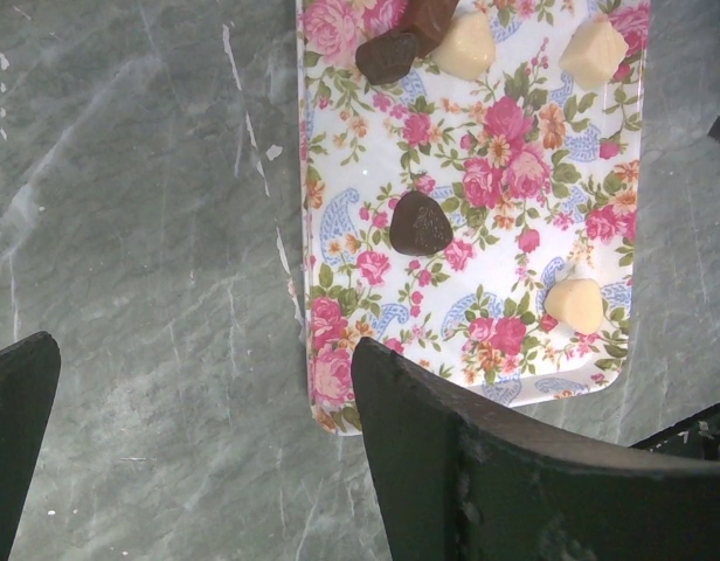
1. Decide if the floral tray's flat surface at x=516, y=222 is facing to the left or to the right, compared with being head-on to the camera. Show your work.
Normal (right, down, forward): x=0.50, y=0.12, z=-0.86
Result: to the right
